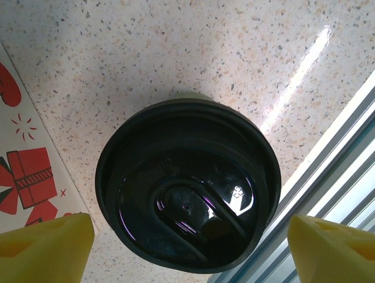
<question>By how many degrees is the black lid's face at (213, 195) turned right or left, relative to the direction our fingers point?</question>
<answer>0°</answer>
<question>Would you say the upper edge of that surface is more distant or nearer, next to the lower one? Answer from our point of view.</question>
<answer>Nearer</answer>
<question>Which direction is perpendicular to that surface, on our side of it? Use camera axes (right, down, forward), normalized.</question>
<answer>x=-0.01, y=0.37, z=-0.93</answer>
